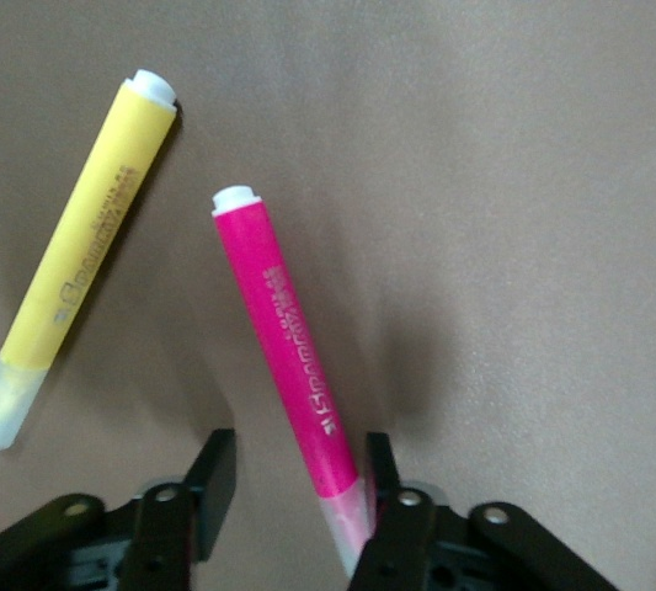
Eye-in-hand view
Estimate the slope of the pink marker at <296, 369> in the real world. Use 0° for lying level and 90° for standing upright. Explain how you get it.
Ends: upper <229, 187>; lower <369, 566>
Axis, lower to upper (right, down, forward): x=-0.32, y=-0.93, z=-0.17
Up: x=-0.07, y=0.19, z=-0.98
Result: 1°
